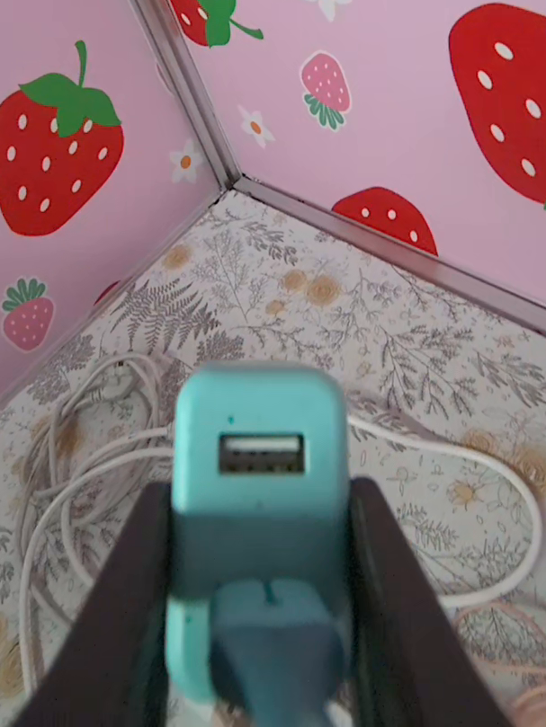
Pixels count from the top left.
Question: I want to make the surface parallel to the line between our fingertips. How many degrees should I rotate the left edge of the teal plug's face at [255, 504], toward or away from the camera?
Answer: Turn it 1° toward the camera.

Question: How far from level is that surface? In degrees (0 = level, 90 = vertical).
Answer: 41°.

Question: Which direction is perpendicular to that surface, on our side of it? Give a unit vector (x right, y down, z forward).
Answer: [0.01, 0.02, -1.00]

